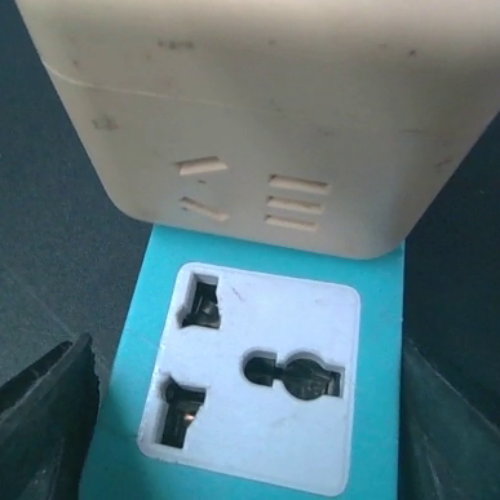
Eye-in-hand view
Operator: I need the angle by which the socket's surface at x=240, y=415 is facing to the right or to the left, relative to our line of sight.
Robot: to the left by 3°
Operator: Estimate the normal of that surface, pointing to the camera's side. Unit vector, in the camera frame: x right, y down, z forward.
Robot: (-0.04, -0.41, -0.91)
